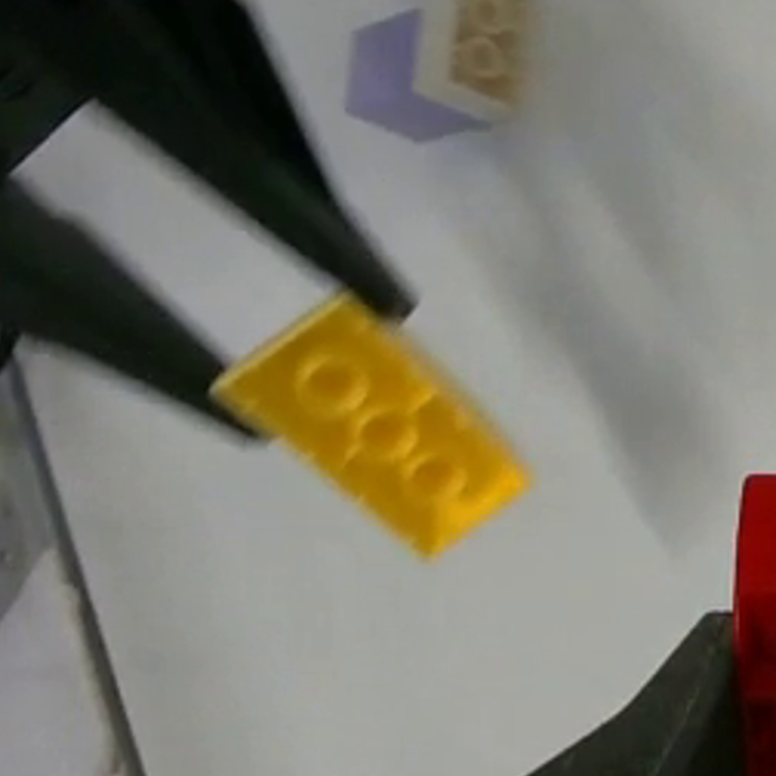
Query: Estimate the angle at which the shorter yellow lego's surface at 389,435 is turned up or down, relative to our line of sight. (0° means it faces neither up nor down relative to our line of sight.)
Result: 19 deg down
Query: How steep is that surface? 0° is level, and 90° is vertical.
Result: 66 deg
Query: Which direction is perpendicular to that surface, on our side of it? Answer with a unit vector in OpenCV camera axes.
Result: (0.08, 0.30, -0.95)
